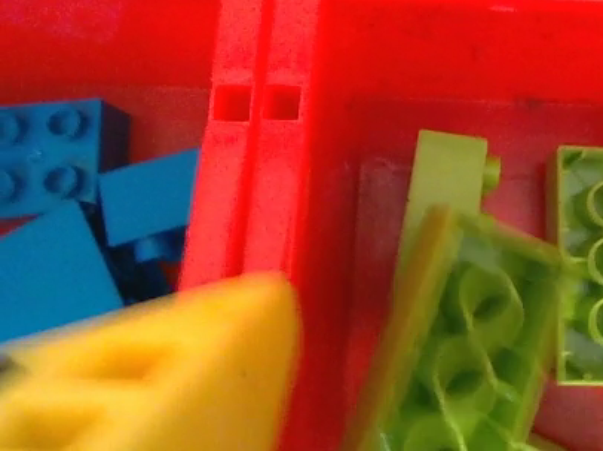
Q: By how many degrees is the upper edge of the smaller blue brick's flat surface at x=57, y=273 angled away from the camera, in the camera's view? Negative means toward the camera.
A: 5
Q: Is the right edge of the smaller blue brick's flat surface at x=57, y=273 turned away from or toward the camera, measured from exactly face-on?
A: Toward.
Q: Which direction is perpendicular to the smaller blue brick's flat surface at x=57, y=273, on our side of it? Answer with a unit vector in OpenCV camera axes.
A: x=-0.19, y=-0.11, z=-0.98
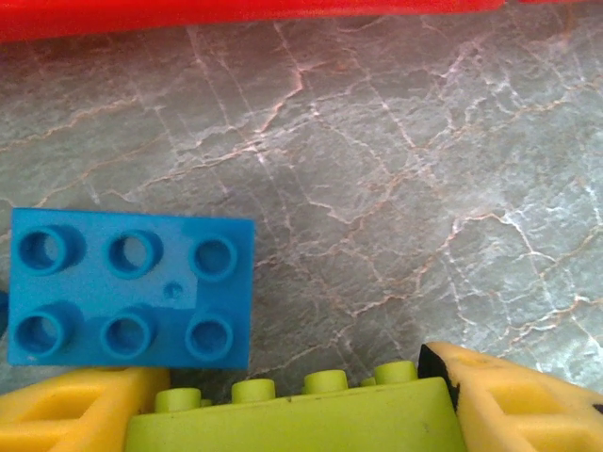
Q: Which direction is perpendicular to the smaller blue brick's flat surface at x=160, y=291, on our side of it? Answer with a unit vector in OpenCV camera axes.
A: x=0.15, y=-0.02, z=-0.99
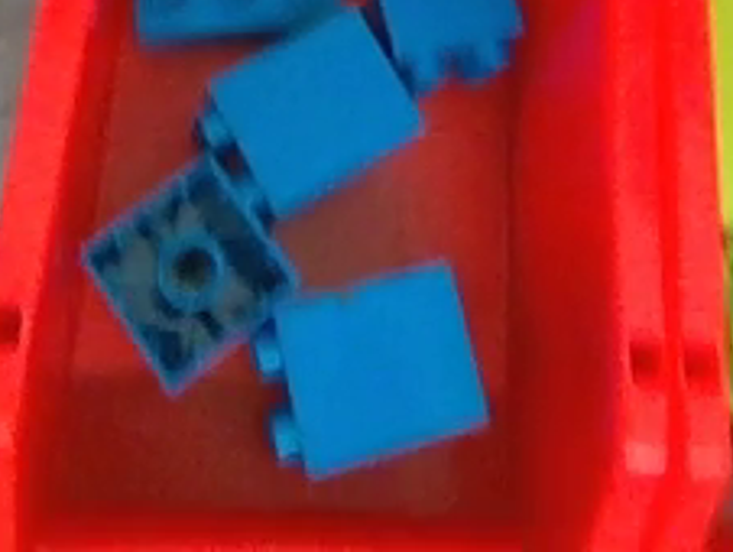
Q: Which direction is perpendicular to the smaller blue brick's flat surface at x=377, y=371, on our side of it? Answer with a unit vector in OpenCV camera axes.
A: x=0.14, y=-0.05, z=-0.99
